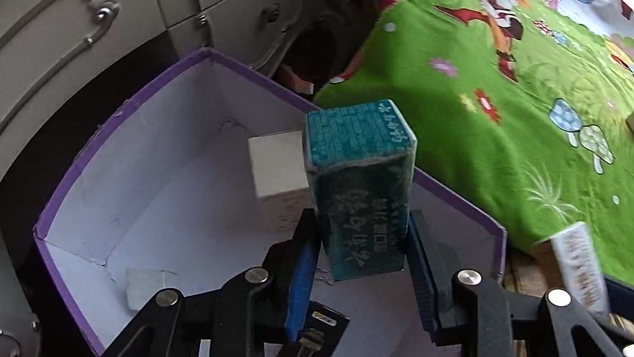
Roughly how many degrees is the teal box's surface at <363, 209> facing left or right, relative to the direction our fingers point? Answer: right by 12 degrees
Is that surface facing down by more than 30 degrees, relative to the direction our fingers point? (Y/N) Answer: N
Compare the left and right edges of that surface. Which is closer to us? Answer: left
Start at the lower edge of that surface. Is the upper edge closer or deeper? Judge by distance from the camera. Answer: closer
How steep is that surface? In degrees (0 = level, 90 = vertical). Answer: 67 degrees
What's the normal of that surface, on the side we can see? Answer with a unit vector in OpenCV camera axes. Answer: x=0.09, y=0.67, z=-0.74
